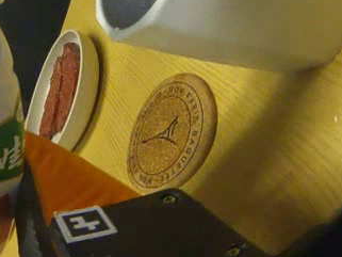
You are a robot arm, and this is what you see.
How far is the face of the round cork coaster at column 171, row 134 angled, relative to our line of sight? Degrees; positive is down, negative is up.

-7

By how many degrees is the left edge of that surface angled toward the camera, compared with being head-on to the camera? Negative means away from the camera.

-52

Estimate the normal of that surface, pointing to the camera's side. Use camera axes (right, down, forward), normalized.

x=-0.79, y=-0.08, z=-0.61

